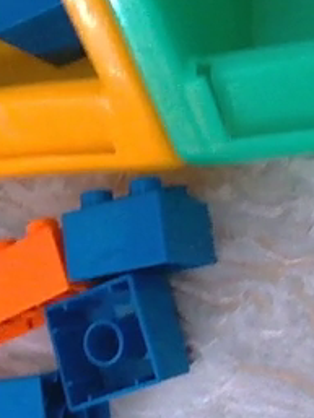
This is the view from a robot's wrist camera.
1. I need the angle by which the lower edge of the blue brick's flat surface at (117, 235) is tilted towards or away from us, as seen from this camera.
Towards by 4 degrees
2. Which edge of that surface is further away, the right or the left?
Left
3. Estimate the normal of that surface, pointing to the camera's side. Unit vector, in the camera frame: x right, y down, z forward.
(-0.49, -0.10, -0.87)
